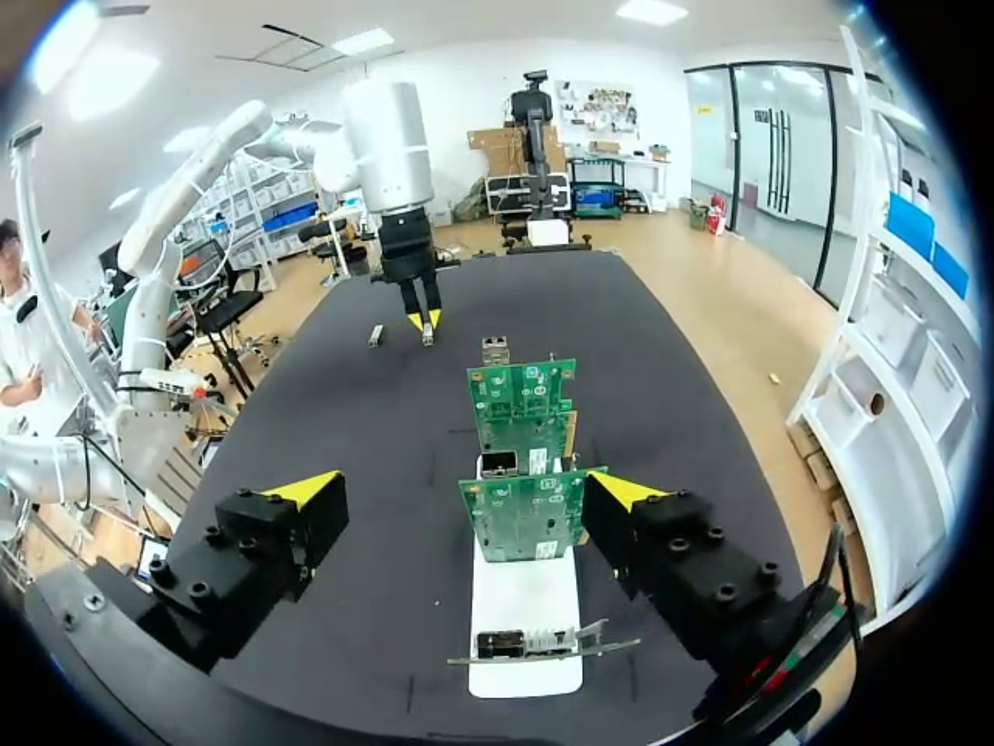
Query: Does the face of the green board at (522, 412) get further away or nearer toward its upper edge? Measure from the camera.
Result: nearer
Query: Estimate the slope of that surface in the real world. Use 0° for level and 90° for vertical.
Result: 89°
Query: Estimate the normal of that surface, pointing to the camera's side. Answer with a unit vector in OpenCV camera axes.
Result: (0.05, 0.63, -0.78)
